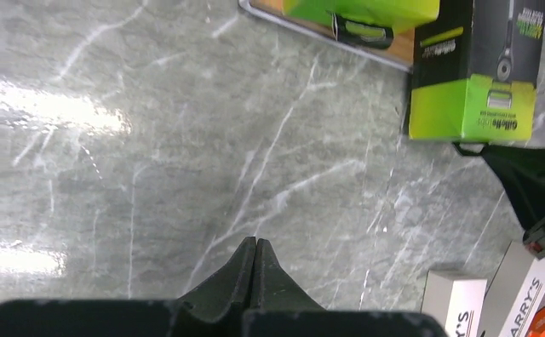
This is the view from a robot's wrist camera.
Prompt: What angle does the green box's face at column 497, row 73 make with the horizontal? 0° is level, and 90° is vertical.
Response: 1°

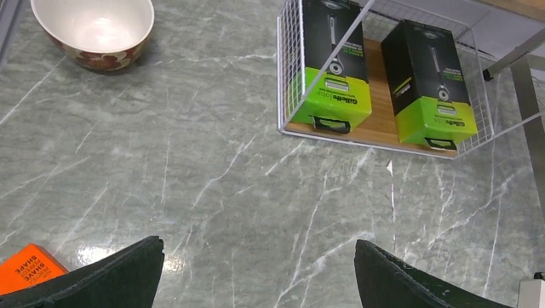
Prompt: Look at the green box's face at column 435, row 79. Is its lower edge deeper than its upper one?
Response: no

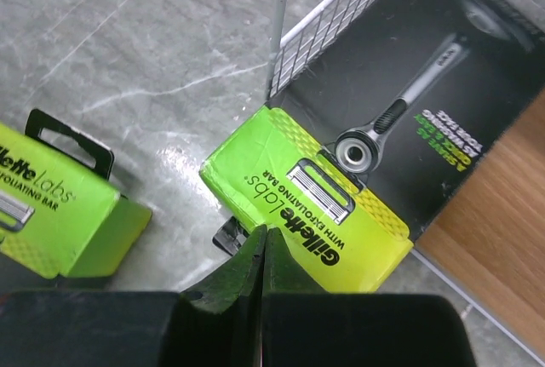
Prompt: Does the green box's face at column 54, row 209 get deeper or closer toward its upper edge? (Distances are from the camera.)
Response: deeper

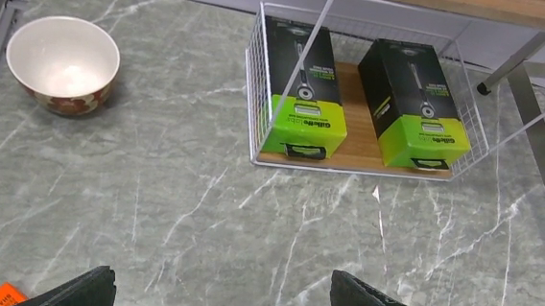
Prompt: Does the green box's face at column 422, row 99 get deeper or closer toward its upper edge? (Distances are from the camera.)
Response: deeper

